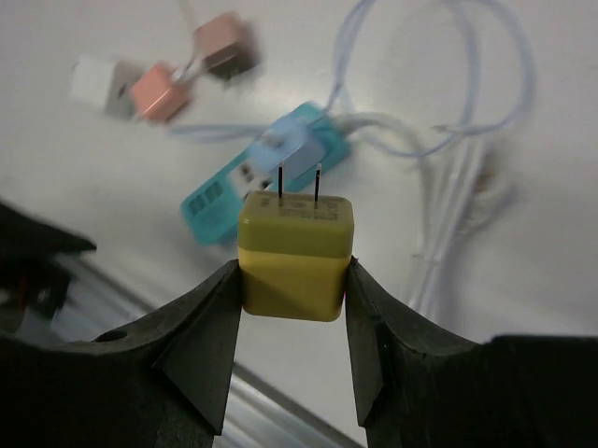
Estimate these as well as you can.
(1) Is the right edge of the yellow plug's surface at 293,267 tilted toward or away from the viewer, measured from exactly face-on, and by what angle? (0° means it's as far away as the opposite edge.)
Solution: 6 degrees toward the viewer
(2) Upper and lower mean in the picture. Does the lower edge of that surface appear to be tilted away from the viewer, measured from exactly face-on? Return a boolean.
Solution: True
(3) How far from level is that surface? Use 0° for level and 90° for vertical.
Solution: 28 degrees
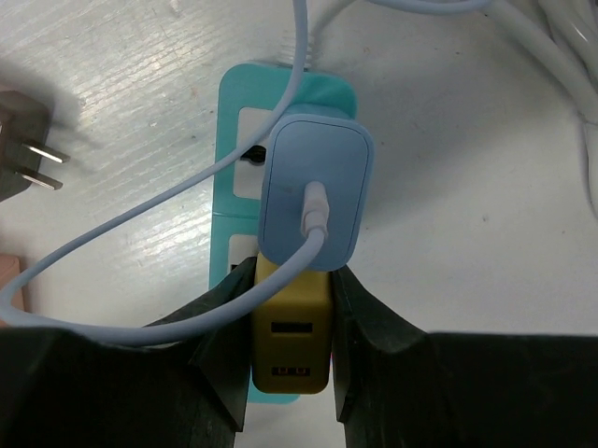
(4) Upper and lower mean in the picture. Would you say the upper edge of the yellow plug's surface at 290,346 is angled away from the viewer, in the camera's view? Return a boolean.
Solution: False
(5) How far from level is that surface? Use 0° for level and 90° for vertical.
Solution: 4 degrees
